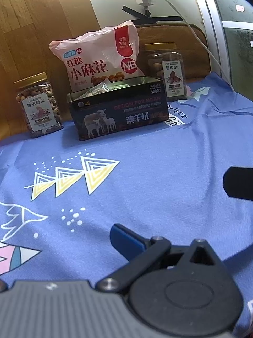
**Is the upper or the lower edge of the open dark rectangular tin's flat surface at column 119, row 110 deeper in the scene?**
Lower.

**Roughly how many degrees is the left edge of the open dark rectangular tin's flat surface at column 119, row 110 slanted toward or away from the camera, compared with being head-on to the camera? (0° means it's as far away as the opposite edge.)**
Toward by 14°.

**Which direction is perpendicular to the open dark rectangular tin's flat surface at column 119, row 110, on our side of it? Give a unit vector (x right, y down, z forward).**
(0.25, 0.49, -0.83)

